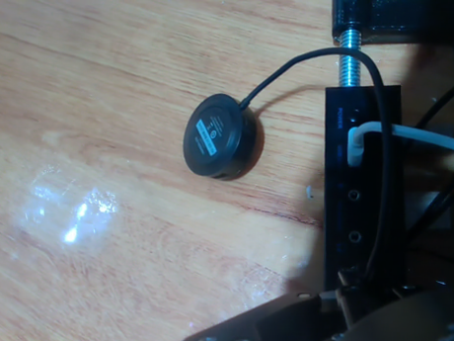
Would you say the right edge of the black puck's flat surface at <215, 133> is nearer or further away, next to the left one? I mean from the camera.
nearer

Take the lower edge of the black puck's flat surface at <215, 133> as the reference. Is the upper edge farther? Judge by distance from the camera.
yes

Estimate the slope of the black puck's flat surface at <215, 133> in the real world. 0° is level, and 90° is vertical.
27°

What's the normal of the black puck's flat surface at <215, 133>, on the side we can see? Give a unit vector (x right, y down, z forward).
(-0.67, -0.27, -0.70)

